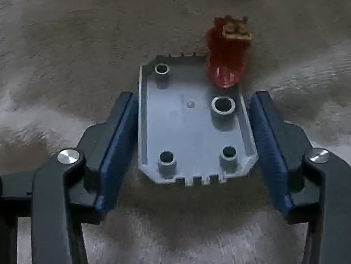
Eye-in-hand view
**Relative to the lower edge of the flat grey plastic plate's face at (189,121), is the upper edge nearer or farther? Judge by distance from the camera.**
farther

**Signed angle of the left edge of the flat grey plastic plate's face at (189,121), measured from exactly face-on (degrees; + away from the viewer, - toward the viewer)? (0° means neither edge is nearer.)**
0

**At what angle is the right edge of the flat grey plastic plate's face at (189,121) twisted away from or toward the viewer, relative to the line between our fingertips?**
away by 1°

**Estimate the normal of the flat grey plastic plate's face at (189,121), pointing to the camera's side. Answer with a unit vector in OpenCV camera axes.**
x=-0.03, y=-0.40, z=-0.92

